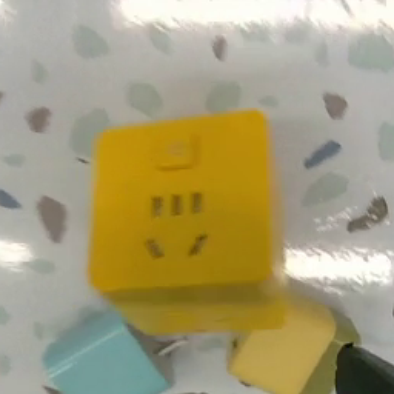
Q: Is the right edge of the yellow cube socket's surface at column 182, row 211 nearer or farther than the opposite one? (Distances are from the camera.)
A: nearer
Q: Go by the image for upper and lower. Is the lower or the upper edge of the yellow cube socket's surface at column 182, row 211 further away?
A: upper
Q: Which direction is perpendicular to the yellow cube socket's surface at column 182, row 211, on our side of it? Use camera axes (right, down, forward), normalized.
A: (-0.20, -0.41, -0.89)
